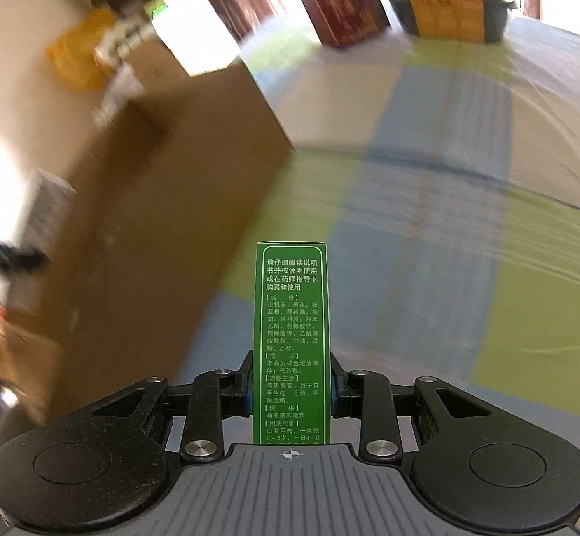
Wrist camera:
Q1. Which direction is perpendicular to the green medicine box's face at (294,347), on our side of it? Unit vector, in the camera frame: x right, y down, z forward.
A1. [0.01, -0.35, -0.94]

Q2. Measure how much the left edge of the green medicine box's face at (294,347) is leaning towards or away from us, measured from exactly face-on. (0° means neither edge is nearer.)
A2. towards by 2 degrees

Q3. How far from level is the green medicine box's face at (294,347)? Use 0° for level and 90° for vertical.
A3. 23 degrees

